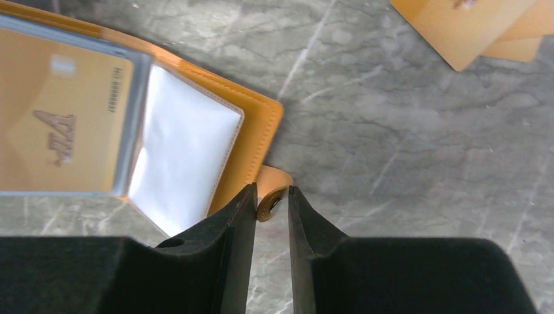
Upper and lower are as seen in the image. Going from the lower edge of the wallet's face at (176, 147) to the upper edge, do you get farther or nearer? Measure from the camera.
Nearer

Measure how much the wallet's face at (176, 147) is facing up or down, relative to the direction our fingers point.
39° up

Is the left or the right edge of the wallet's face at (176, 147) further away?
The left edge

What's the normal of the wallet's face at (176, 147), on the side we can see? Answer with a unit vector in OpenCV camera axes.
x=-0.43, y=0.18, z=-0.88

